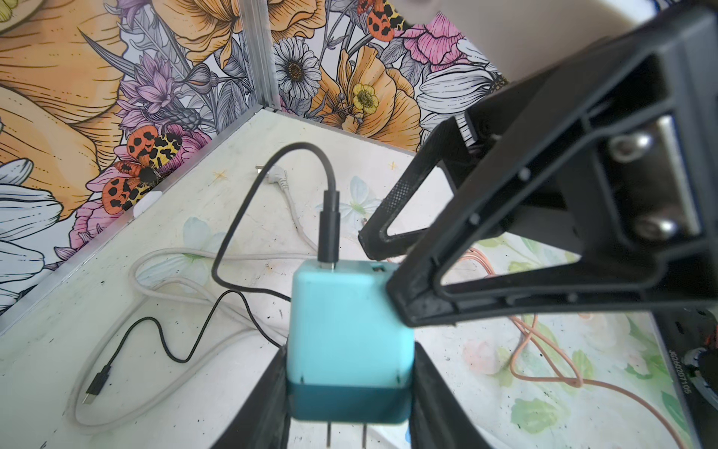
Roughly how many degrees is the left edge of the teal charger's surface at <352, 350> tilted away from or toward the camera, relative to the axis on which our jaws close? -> 1° away
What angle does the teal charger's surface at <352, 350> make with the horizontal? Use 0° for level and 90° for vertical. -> 37°
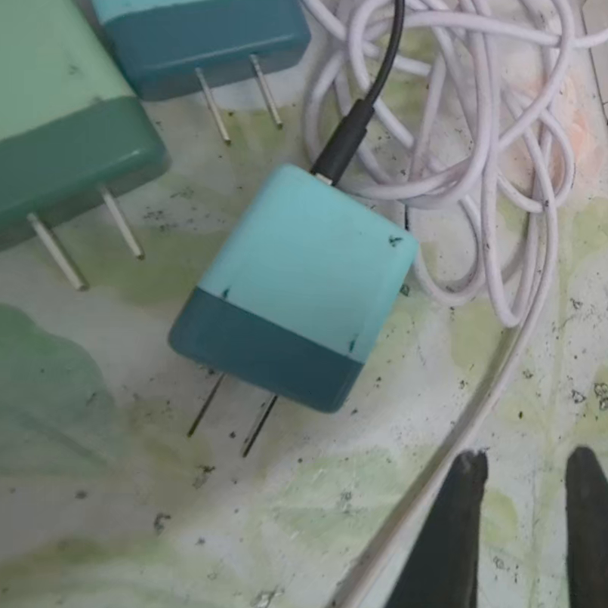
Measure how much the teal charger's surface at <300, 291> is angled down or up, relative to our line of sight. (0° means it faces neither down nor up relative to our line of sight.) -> 3° down
